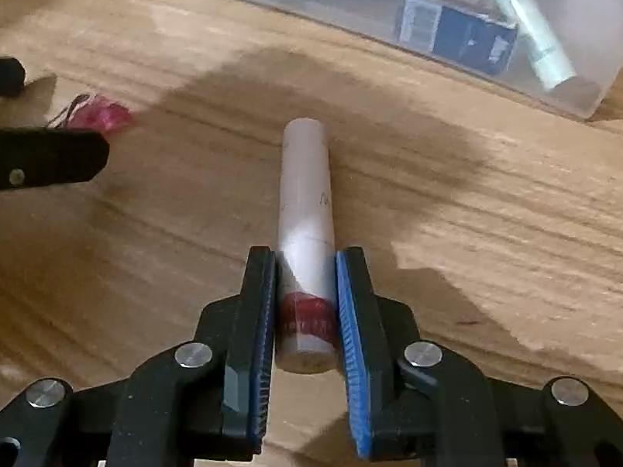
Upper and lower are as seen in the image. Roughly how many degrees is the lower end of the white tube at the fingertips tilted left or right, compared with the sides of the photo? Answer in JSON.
{"direction": "right", "degrees": 1}
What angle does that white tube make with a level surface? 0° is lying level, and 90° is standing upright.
15°
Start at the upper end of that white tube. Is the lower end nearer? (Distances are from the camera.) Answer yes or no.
yes
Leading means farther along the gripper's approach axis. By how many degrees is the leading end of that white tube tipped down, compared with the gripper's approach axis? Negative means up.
-21
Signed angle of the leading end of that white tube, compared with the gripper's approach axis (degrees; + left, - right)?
0
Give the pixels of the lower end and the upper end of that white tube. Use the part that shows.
(310, 372) and (305, 118)
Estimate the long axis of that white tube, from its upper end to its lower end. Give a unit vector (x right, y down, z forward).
[0.02, 0.72, -0.69]
